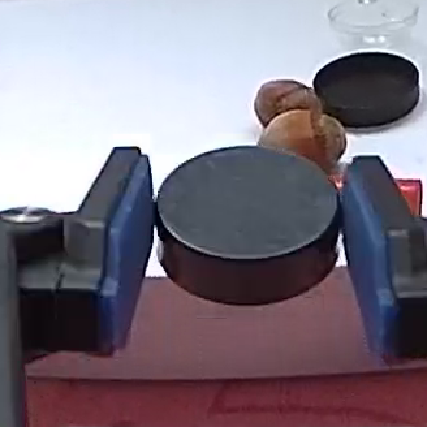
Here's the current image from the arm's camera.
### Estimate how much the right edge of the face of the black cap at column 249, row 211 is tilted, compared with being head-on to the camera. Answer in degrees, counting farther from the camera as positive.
-6

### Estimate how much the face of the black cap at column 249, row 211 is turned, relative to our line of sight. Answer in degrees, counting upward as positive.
49

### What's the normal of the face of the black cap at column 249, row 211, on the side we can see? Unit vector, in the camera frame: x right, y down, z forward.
[-0.09, -0.75, -0.65]

